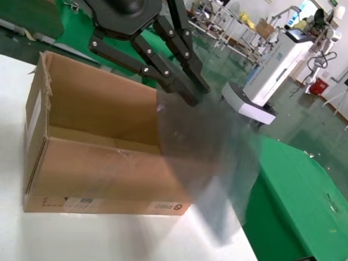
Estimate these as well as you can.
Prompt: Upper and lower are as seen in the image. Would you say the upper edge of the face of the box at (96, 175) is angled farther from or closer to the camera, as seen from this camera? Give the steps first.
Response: Normal (right, down, forward): x=0.27, y=0.64, z=-0.72
Result: closer to the camera

